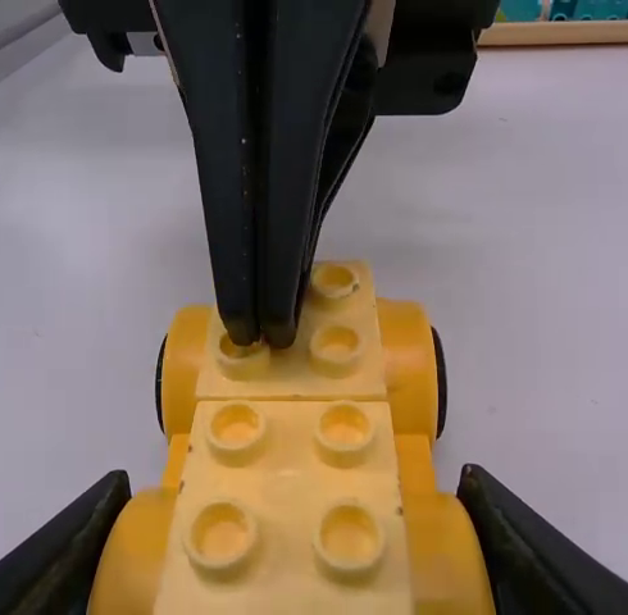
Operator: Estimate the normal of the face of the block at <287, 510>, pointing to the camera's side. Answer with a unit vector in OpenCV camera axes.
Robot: x=-0.01, y=-0.72, z=-0.69
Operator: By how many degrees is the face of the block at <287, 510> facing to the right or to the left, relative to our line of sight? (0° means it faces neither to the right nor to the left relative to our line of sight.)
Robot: left by 3°
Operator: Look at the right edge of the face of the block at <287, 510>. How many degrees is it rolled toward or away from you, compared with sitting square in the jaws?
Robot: toward by 2°
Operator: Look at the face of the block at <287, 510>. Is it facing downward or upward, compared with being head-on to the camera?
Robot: up
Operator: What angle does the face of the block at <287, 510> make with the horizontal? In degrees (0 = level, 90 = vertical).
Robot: 2°
